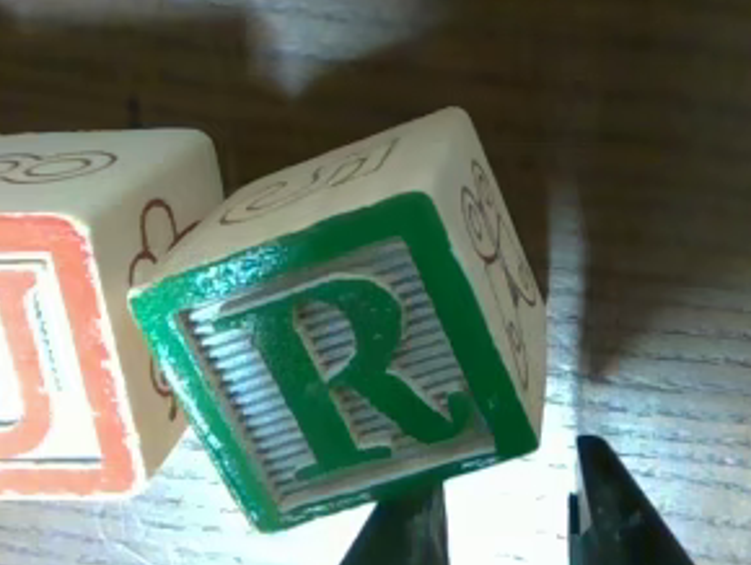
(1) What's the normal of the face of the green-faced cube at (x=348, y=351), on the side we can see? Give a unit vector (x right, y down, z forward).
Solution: x=-0.09, y=0.35, z=-0.93
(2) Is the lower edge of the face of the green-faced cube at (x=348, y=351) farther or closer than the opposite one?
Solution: Farther
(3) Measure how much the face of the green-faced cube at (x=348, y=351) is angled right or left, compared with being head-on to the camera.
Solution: Left by 8°
